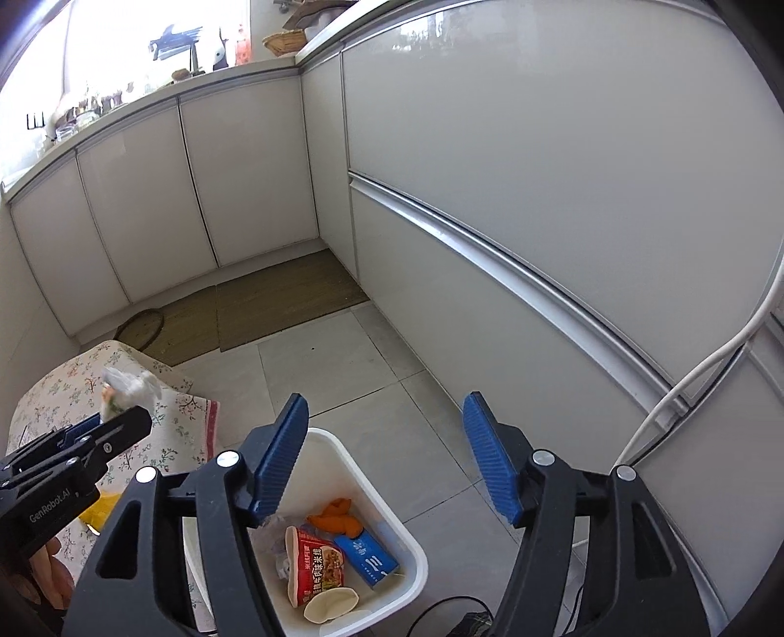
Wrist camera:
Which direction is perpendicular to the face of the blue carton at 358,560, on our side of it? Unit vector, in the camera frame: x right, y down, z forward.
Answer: [-0.06, -0.77, -0.63]
